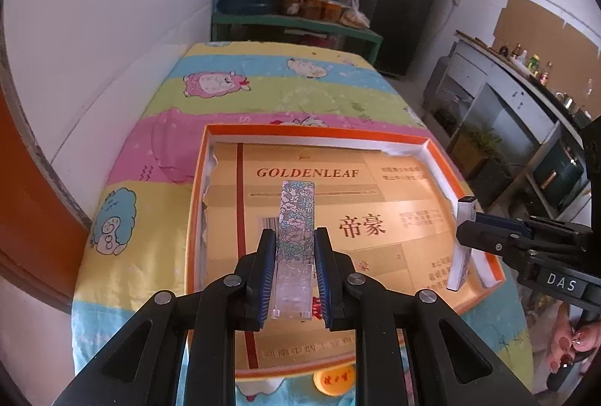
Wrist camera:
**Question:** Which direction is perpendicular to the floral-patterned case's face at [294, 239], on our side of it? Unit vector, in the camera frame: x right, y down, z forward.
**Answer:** [0.07, -0.42, -0.90]

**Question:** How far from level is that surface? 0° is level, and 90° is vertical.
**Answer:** 13°

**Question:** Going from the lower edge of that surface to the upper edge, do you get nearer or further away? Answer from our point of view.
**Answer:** further away

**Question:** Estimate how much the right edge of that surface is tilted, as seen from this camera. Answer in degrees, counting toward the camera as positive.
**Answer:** -3

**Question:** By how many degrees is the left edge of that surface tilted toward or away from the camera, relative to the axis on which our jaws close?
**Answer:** 2° toward

